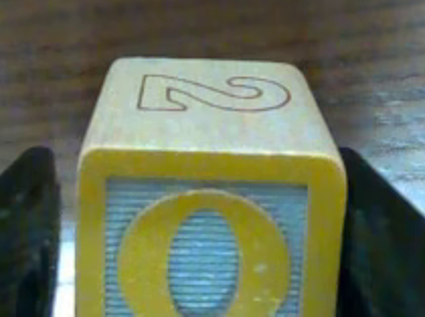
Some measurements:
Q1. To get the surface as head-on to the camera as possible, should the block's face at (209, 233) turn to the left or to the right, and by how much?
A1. turn it 2° left

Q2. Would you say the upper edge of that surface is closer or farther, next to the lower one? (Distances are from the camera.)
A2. closer

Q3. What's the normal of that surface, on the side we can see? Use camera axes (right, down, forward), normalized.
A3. [0.04, 0.41, -0.91]

